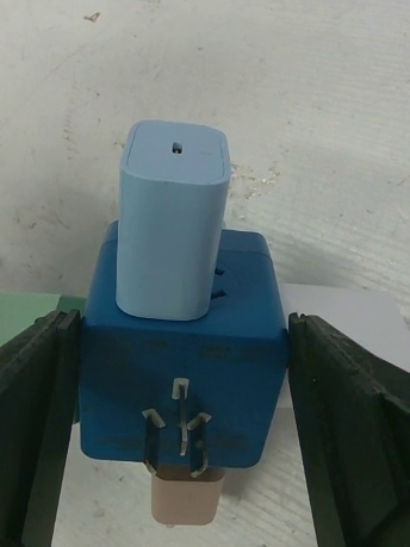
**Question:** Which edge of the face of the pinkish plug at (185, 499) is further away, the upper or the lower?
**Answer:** lower

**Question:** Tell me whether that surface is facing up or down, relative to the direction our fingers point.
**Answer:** up

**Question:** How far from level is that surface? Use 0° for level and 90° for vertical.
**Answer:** 49°

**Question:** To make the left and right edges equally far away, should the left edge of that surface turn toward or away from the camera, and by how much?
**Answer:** turn it away from the camera by 6°

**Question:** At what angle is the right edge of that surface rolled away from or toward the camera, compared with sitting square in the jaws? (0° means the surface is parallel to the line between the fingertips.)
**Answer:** away by 4°

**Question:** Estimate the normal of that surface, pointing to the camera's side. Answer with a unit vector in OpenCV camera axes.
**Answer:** [0.09, 0.52, -0.85]

